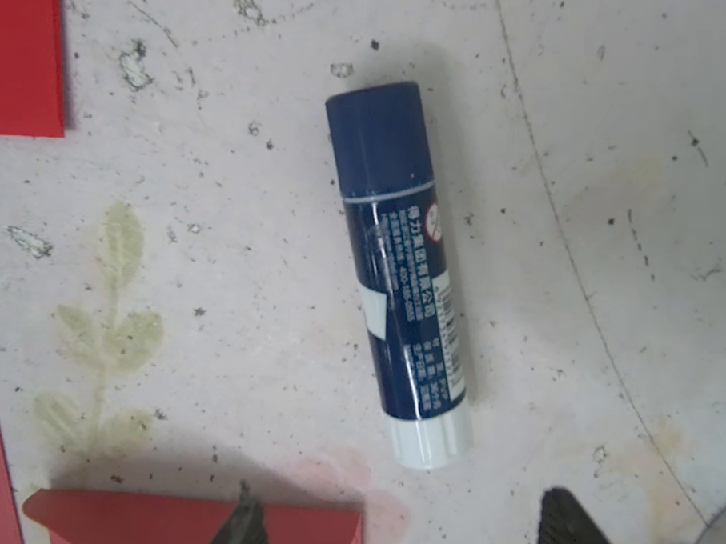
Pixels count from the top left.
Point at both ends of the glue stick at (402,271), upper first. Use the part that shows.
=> (372,86) and (435,468)
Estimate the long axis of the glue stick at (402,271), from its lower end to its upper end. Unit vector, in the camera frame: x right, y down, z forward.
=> [-0.18, -0.95, -0.24]
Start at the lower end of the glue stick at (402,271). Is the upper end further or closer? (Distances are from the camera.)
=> closer
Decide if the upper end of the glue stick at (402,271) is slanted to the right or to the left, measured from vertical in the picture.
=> left
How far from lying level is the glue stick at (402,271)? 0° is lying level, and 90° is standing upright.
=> 1°
